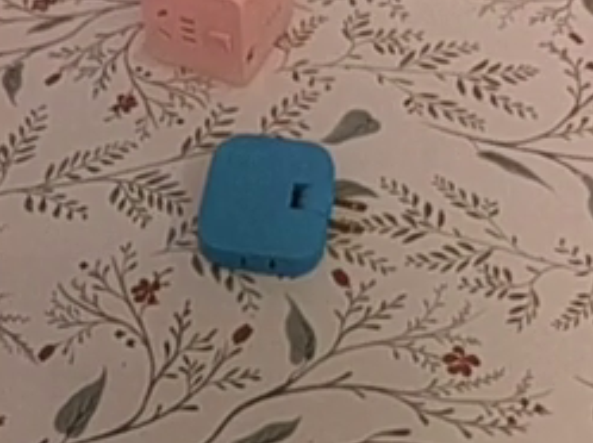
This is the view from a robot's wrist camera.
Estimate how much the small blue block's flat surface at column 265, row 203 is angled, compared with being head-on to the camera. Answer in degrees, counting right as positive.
0
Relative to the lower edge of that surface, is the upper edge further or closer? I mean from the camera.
Further.
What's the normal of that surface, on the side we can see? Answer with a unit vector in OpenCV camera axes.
[0.03, -0.54, -0.84]
